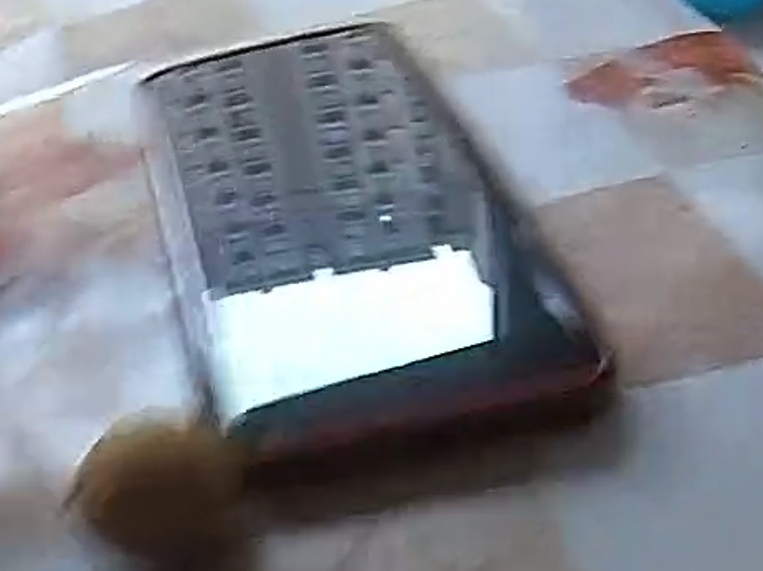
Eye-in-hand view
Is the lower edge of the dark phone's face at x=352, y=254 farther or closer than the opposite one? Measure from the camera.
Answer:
Closer.
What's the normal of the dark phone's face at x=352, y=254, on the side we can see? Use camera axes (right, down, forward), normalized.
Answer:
[-0.12, -0.77, -0.63]
